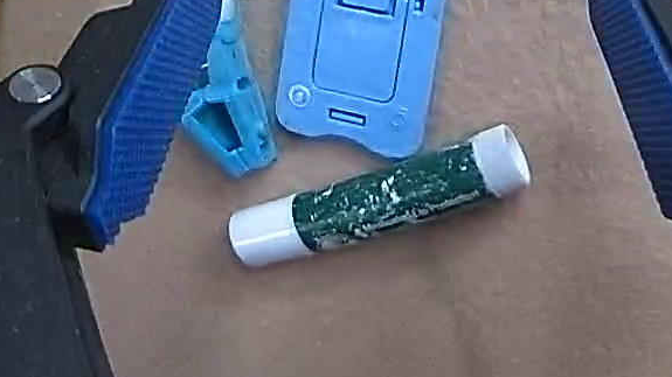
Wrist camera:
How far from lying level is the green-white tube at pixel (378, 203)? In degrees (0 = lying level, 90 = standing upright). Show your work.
Ends: right (522, 149); left (231, 244)
Axis, left to right (right, down, forward): x=0.87, y=-0.31, z=-0.39
Up: x=-0.34, y=0.24, z=-0.91
Result: 1 degree
